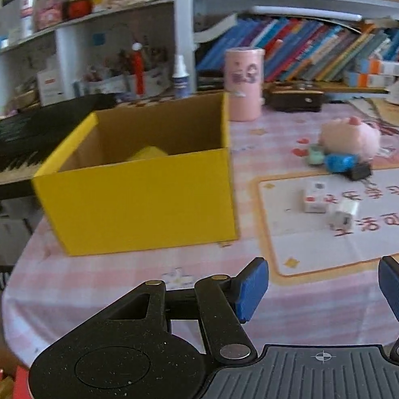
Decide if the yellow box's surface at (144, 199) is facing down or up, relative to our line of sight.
down
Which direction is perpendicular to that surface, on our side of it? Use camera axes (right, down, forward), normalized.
x=-0.03, y=0.58, z=-0.82
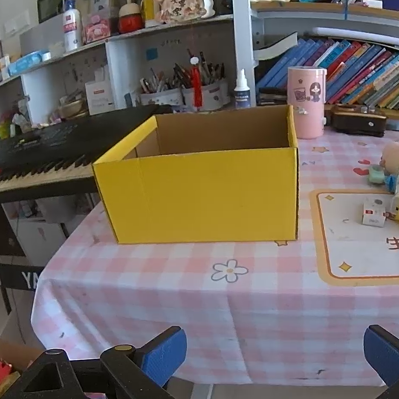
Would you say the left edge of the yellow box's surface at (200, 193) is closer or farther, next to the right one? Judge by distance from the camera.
farther
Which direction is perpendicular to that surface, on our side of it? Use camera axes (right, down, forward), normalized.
x=-0.21, y=0.50, z=-0.84
